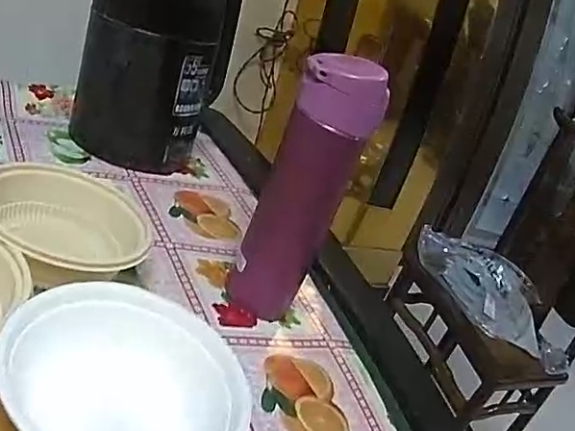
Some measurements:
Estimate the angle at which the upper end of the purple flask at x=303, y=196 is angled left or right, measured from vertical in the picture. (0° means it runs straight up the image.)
23° right
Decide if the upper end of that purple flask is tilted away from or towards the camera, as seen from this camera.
Towards
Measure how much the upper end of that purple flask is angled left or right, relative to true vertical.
1° right
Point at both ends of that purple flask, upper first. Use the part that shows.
x=358, y=53 and x=236, y=334
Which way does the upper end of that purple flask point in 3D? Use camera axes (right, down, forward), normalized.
(0.41, -0.83, -0.38)
